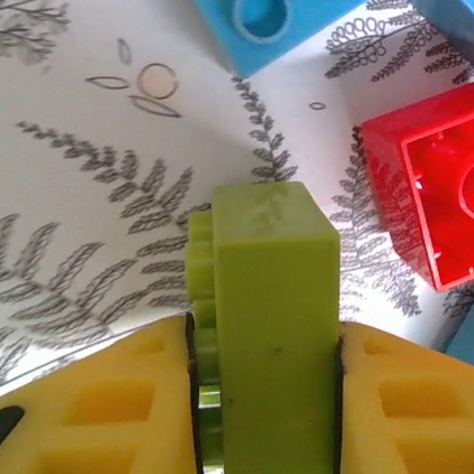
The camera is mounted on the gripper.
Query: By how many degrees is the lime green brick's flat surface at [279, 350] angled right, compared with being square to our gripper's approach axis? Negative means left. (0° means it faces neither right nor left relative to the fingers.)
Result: 6
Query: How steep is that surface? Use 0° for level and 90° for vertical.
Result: 4 degrees.
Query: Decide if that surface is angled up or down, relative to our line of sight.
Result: Down.
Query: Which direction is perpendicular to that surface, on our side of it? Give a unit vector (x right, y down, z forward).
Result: (0.06, 0.34, -0.94)
